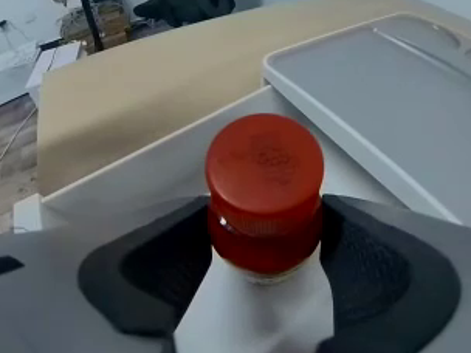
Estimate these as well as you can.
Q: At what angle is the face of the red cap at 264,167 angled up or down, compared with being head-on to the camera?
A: Up by 18°.
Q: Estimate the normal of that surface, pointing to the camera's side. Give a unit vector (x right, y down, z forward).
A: x=-0.08, y=-0.27, z=-0.96
